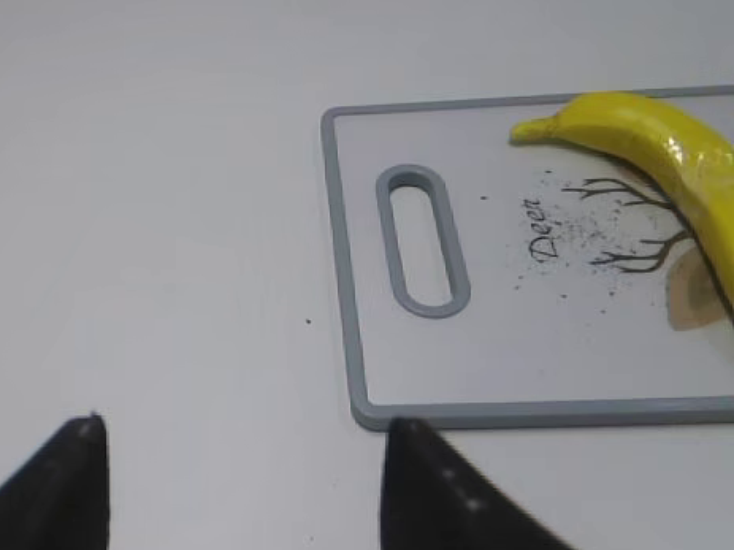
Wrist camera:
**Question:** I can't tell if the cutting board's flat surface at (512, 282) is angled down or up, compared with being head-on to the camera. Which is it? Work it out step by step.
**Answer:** Normal (right, down, forward): (0.06, -0.62, -0.78)
Result: Up

